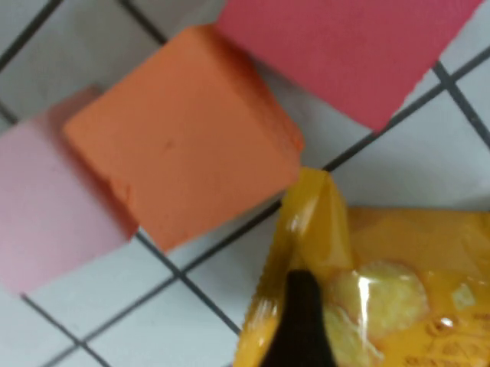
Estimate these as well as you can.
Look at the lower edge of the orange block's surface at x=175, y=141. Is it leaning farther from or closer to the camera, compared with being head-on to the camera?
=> farther from the camera
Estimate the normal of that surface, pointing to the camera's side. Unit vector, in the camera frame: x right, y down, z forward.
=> (-0.03, 0.33, -0.94)
